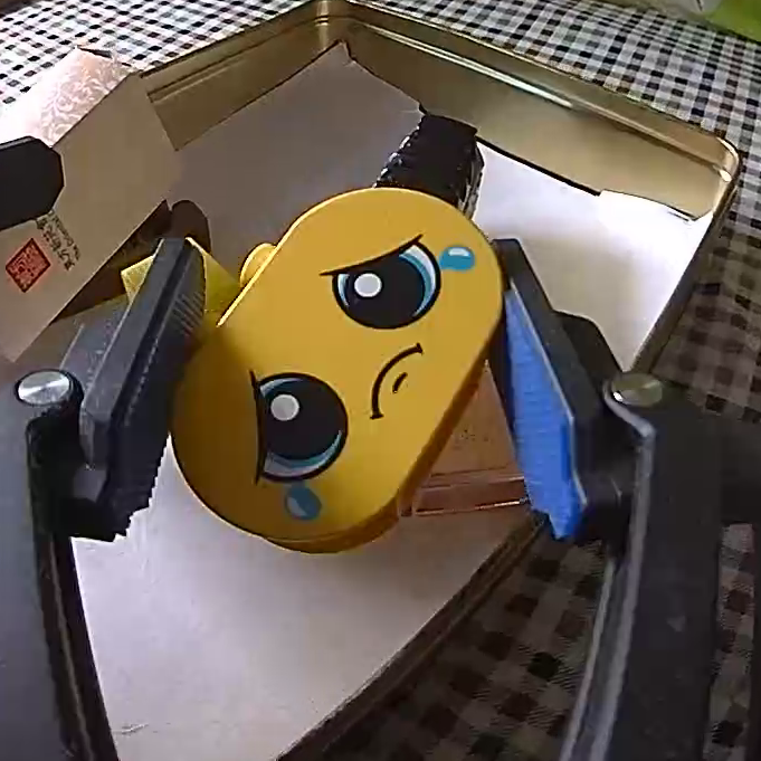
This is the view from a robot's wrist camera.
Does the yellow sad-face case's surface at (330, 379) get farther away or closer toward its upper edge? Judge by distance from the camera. Farther away.
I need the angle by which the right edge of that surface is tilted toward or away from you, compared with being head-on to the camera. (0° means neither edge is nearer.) 4° toward.
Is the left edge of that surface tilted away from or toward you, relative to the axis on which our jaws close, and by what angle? 4° away.
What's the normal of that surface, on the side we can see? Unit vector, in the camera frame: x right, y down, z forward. [-0.01, -0.26, -0.97]
